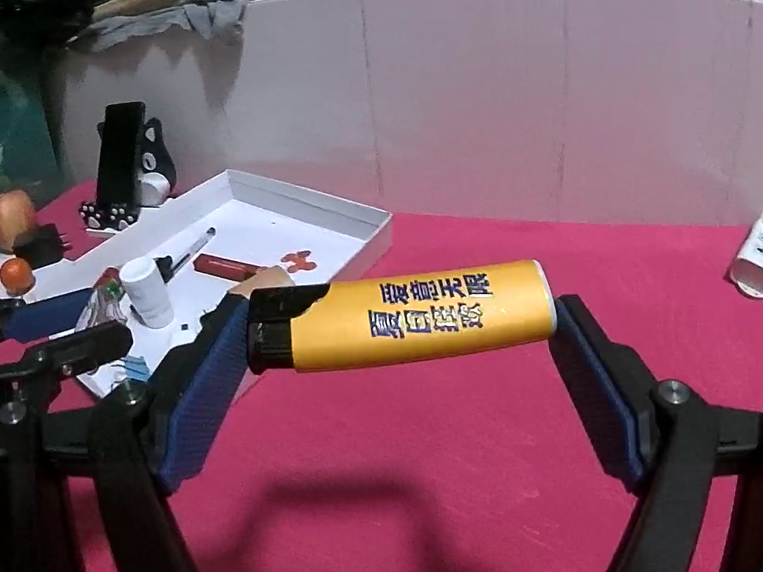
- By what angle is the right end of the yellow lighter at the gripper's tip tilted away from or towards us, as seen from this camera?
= away by 4 degrees
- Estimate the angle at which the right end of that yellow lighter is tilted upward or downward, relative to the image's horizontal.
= up by 7 degrees
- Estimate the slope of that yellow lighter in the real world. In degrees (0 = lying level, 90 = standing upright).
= 3 degrees
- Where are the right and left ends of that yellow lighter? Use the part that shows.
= (553, 296) and (245, 334)
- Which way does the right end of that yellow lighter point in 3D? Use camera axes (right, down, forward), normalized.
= x=0.99, y=-0.12, z=0.03
